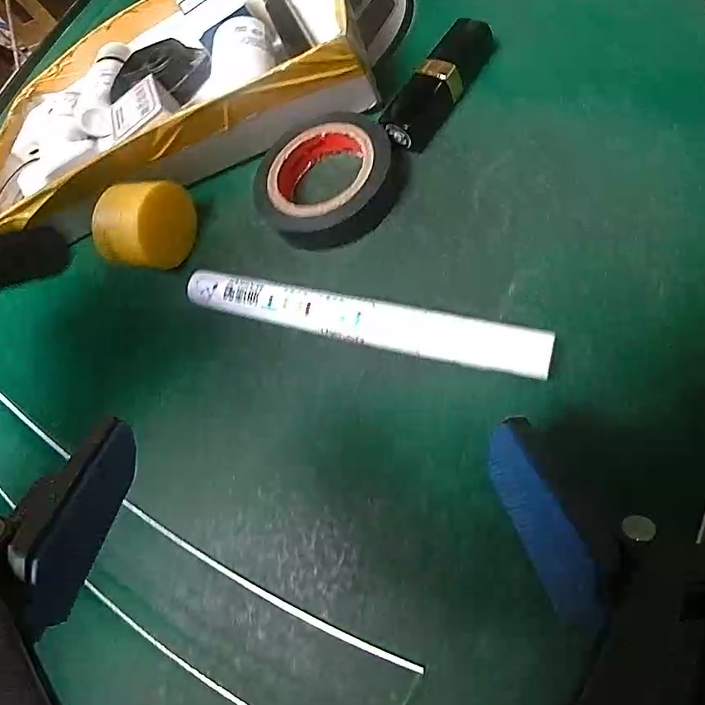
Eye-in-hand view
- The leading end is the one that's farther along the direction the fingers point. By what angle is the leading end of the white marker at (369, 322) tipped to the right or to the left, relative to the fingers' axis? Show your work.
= Ends: left (188, 281); right (550, 360)
Axis, right to left (right, down, forward): (-0.89, -0.23, 0.40)
Fingers: (-0.07, -0.39, 0.92)
Result: to the left by 58 deg
